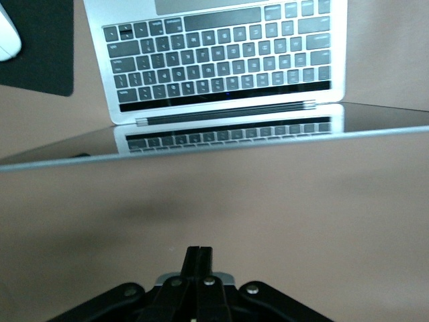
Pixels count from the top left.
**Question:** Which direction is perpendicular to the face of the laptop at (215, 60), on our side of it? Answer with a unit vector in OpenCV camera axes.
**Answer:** x=-0.04, y=0.30, z=-0.95

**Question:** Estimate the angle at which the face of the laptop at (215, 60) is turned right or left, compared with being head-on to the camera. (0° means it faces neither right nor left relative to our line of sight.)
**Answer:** Left by 2°

